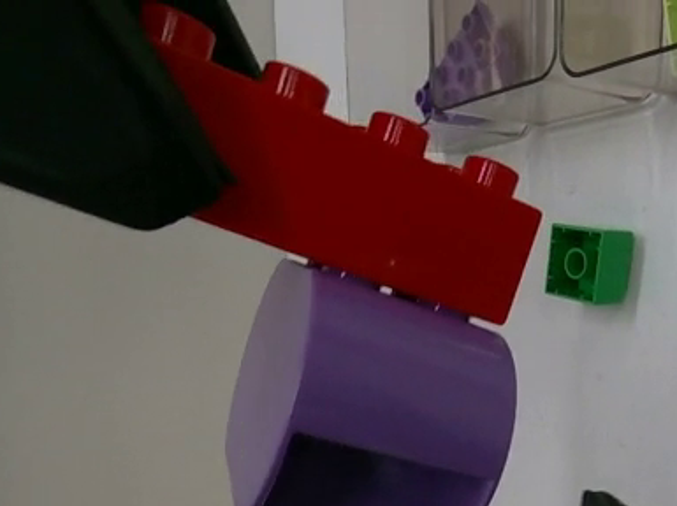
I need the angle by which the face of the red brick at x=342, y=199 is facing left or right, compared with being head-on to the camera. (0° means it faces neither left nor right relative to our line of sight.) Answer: right by 9°
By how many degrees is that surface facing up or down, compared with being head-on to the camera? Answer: down by 2°
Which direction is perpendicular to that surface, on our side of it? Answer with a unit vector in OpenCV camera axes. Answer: [0.16, 0.10, -0.98]
